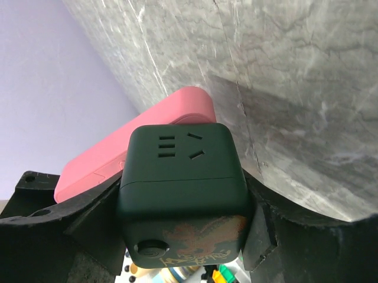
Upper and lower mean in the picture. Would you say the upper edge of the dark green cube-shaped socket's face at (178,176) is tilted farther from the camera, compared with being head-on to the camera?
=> yes
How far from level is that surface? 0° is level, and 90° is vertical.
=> 76°
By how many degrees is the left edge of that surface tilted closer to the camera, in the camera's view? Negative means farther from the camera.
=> -5
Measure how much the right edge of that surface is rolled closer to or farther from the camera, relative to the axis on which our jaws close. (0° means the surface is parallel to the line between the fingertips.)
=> closer to the camera by 1°
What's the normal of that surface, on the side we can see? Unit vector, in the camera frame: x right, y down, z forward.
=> (-0.04, -0.67, -0.74)
